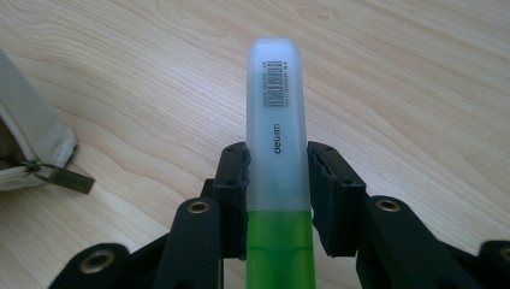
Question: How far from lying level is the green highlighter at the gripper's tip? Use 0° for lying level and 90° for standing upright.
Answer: 4°

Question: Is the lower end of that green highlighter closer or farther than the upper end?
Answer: closer

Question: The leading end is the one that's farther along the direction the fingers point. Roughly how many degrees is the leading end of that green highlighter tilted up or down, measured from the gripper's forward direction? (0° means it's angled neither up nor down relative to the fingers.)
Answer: 52° up

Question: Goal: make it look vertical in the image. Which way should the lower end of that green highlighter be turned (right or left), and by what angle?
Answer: turn it 1° left

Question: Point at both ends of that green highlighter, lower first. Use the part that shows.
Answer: [280, 288] and [275, 37]

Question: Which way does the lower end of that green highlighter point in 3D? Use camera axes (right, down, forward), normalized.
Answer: (-0.01, 0.94, -0.35)

